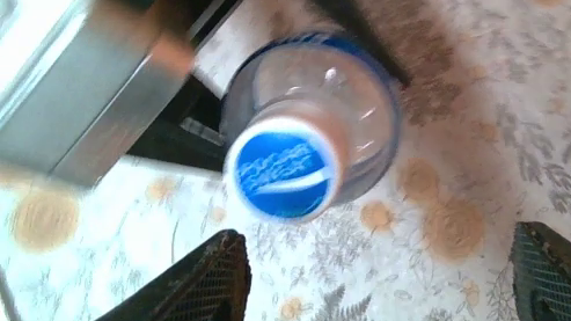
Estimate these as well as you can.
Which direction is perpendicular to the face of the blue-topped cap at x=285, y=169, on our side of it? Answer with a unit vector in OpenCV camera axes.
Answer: (-0.15, 0.34, -0.93)
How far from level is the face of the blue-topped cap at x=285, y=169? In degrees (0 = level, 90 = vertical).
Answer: 28°.
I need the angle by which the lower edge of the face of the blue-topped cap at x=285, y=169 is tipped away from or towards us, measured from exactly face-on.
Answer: Away by 21°.
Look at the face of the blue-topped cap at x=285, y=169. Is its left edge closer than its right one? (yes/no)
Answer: No.
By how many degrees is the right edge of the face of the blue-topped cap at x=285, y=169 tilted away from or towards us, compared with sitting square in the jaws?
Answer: Away by 2°.
